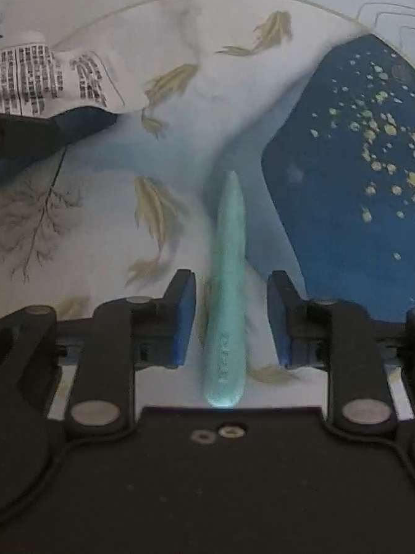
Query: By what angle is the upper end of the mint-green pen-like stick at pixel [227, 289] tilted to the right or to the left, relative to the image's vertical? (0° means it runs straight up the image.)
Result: 2 degrees to the right
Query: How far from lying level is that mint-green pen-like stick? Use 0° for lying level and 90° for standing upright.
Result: 3 degrees
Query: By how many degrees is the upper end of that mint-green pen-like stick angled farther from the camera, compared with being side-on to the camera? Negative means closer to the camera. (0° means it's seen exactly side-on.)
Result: 22
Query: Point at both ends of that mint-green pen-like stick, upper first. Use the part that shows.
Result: [232, 170] and [223, 408]
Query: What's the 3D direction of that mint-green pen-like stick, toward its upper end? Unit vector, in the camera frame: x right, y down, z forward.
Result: x=0.05, y=-0.93, z=0.37
